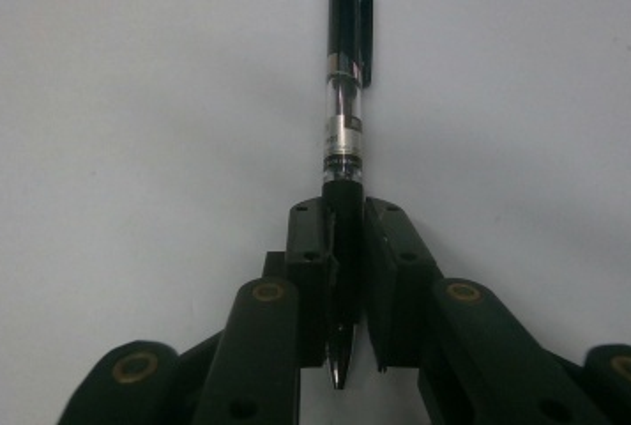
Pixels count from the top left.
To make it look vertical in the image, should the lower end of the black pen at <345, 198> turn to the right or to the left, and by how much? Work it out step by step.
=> Ends: lower <341, 388>; upper <348, 0>
Result: turn it right by 1 deg
